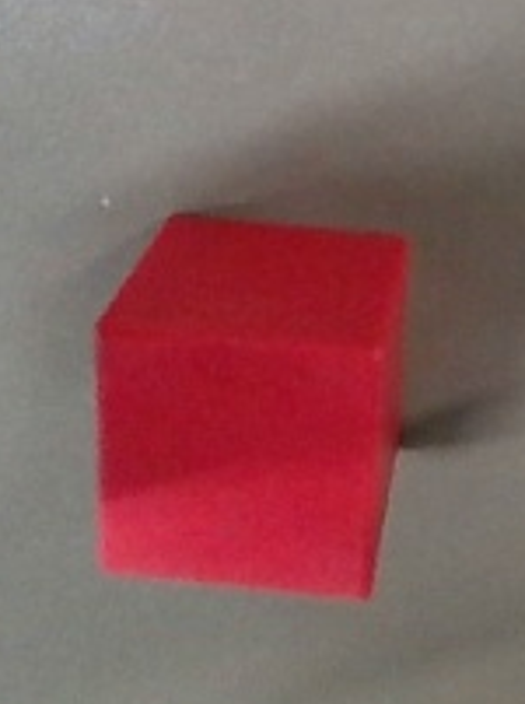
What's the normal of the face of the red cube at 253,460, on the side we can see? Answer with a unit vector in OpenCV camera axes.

[-0.19, 0.41, -0.89]

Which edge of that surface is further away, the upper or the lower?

The lower edge

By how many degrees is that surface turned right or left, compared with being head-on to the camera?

13° left

